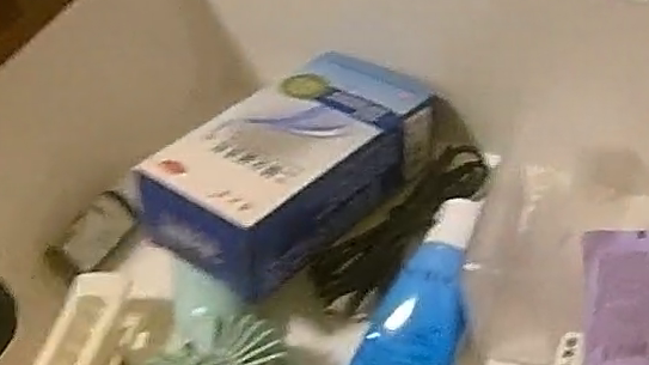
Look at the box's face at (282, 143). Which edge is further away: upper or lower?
the upper edge
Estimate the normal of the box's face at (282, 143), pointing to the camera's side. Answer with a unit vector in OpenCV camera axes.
x=-0.05, y=-0.80, z=-0.60
